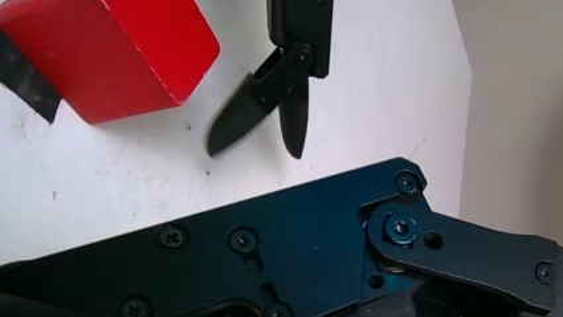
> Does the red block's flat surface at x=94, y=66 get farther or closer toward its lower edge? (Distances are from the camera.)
farther
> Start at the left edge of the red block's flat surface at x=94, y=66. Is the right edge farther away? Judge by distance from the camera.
nope
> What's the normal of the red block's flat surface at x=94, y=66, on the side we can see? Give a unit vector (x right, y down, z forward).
(-0.33, 0.66, -0.68)
